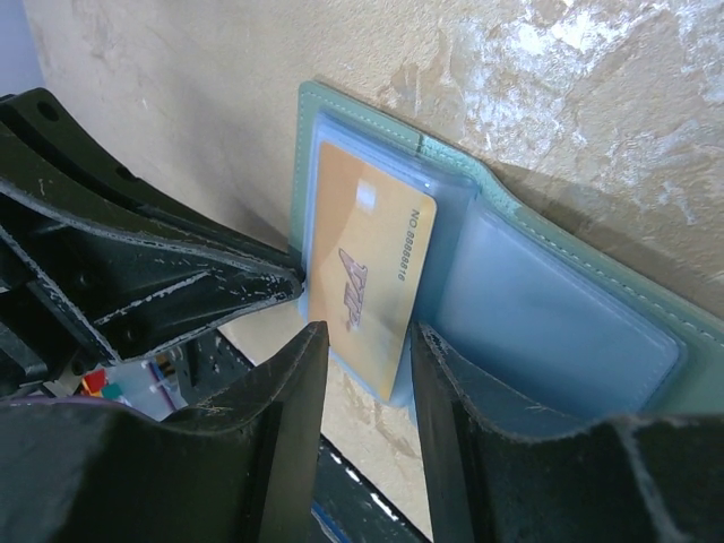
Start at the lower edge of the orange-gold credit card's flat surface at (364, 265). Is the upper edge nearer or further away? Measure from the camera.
nearer
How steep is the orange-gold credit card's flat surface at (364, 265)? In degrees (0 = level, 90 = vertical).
2°
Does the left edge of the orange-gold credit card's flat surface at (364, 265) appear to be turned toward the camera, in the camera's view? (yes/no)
no
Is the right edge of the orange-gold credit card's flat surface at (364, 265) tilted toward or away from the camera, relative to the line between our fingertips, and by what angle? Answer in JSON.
{"direction": "toward", "degrees": 48}
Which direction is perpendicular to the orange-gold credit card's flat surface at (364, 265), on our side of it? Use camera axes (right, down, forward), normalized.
(-0.76, 0.29, -0.59)
